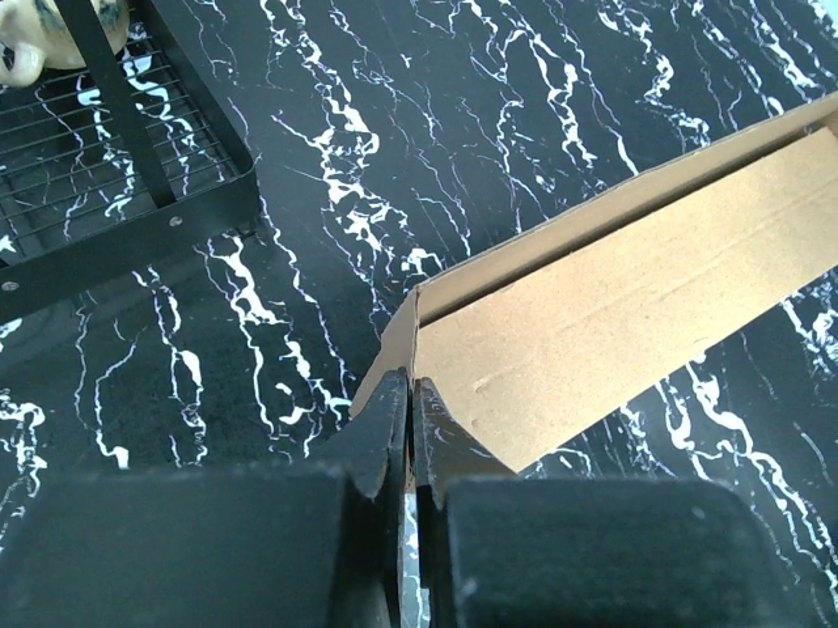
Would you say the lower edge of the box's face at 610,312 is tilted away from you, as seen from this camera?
No
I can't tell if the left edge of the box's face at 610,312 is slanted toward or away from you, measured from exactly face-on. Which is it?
Toward
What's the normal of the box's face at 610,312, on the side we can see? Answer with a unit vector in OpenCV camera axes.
[0.20, -0.33, -0.92]
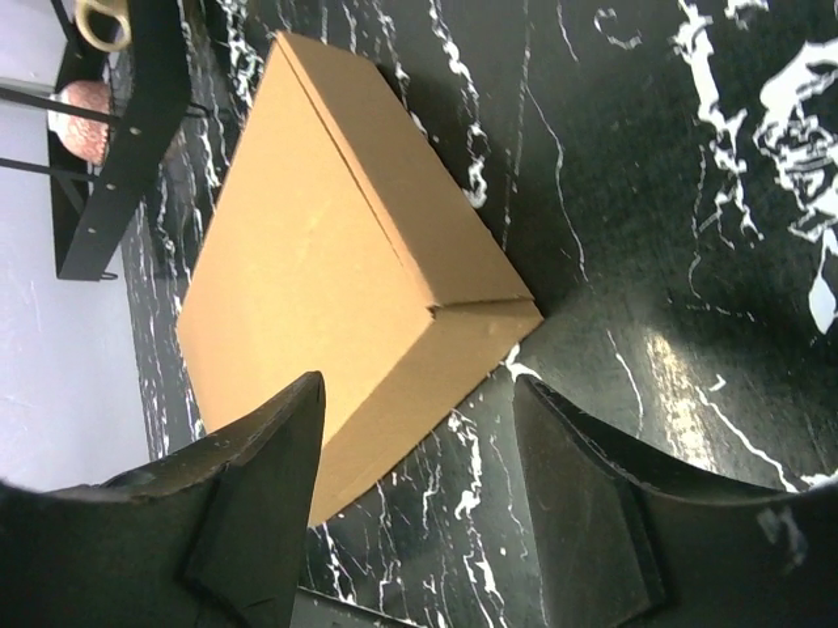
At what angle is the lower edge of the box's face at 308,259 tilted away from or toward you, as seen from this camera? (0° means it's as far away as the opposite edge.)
0°
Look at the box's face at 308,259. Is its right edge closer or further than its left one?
Closer
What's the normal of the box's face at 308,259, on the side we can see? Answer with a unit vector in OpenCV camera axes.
[-0.75, 0.06, -0.66]
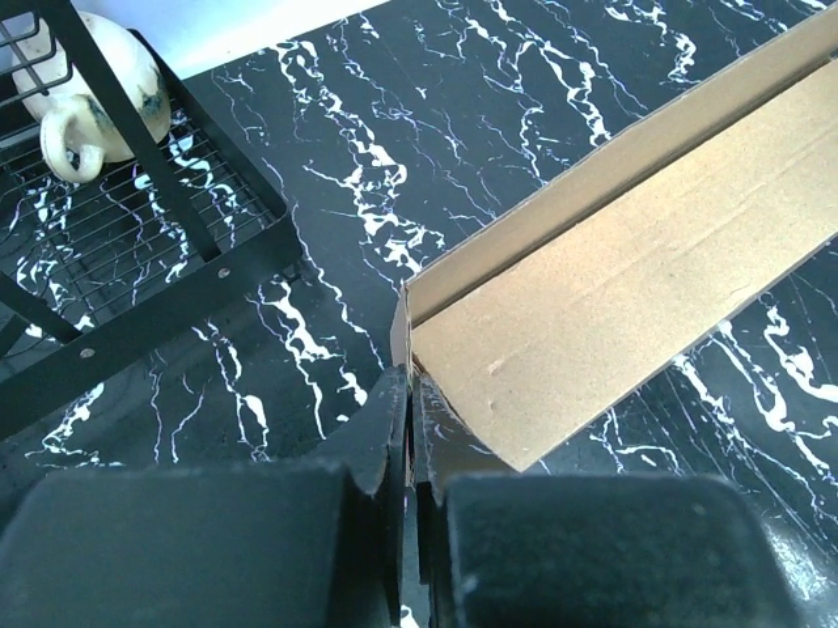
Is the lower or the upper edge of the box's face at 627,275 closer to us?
Lower
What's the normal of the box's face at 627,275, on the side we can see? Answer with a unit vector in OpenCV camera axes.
[0.01, -0.33, -0.95]
